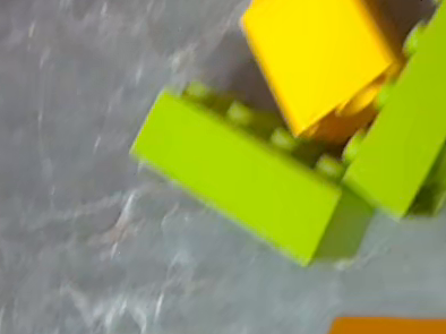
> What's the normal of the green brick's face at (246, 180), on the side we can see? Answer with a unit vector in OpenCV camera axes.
(-0.50, -0.08, -0.86)
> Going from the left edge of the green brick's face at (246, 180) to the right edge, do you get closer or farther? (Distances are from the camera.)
closer
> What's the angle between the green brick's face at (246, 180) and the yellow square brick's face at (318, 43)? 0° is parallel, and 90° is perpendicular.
0 deg
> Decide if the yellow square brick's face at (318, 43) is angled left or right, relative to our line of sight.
left
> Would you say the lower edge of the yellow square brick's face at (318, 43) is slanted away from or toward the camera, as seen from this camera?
toward the camera
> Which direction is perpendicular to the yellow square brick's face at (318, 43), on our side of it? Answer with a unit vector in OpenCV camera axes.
(-0.51, -0.08, -0.86)
